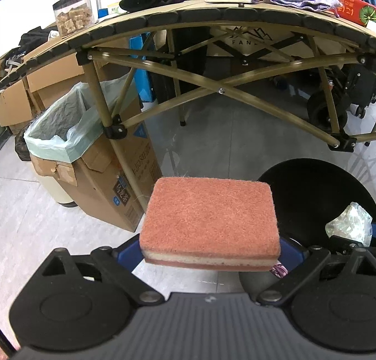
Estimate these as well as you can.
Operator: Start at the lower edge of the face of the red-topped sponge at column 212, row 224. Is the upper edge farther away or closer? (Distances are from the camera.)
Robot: farther away
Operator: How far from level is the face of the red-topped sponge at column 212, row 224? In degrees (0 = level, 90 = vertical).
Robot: 10°
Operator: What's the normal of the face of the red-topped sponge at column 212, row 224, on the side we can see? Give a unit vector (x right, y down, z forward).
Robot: (-0.05, -0.73, -0.68)
